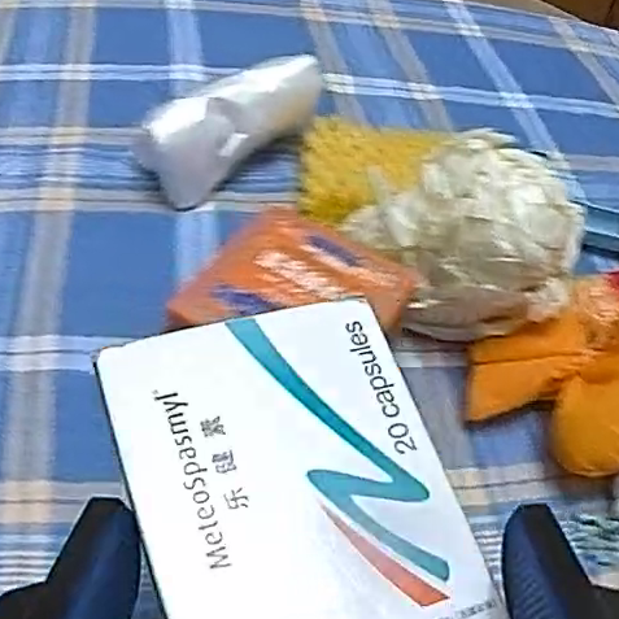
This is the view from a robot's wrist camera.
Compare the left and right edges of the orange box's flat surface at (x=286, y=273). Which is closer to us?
left
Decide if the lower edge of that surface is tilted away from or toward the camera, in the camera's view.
toward
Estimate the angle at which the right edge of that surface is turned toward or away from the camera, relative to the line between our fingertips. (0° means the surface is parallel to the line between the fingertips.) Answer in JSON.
{"direction": "away", "degrees": 10}
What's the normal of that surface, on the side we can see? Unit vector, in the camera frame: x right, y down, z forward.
(0.17, -0.65, -0.74)
